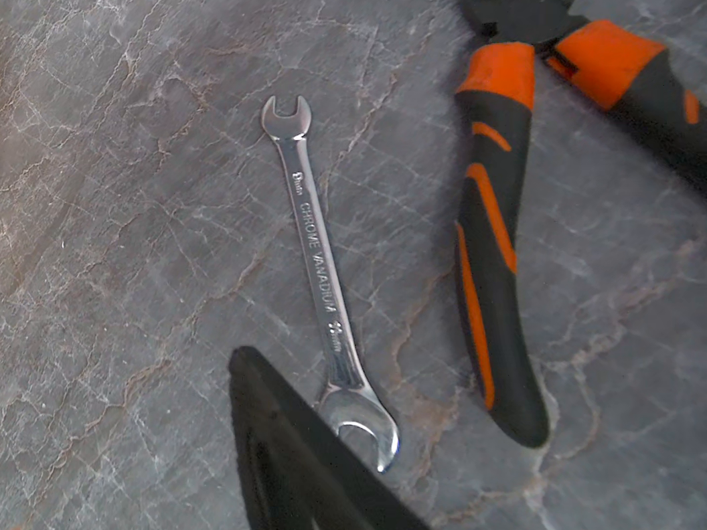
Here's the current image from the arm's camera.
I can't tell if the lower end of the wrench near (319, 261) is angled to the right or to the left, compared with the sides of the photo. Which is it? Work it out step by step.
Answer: Ends: lower (368, 471); upper (280, 94)
Result: right
